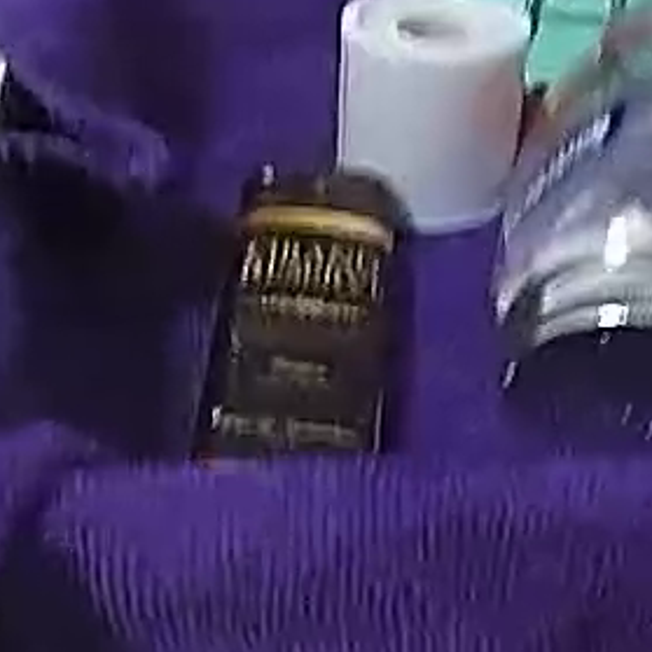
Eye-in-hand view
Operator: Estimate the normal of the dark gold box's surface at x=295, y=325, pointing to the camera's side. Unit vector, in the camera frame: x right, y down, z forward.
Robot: x=0.05, y=-0.80, z=-0.60
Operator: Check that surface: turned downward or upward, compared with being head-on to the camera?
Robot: up
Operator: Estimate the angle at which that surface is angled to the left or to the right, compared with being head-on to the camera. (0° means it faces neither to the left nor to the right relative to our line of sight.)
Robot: 3° right
